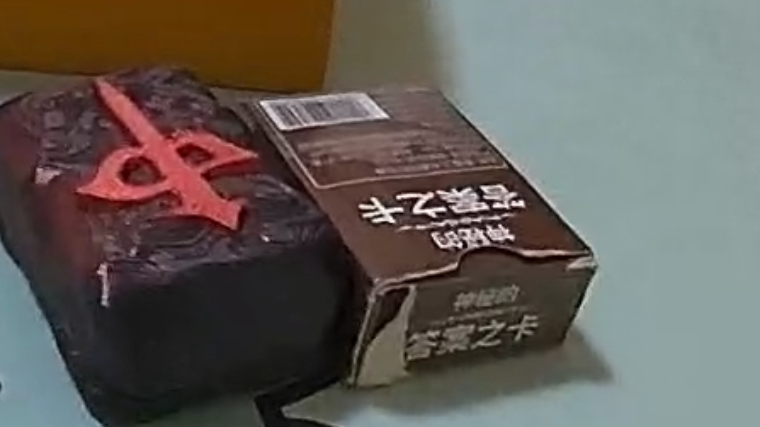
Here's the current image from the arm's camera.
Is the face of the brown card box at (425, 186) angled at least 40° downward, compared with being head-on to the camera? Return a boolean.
false
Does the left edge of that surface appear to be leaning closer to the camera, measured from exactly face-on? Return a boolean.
true
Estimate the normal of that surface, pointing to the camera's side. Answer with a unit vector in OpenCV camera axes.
(0.19, -0.80, -0.57)
